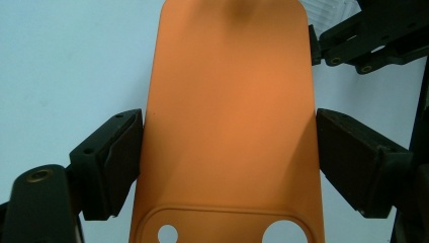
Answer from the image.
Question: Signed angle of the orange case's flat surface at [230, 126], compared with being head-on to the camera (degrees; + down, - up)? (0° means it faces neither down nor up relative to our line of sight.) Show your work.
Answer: Normal (right, down, forward): x=-0.01, y=-0.26, z=-0.97
Result: -14

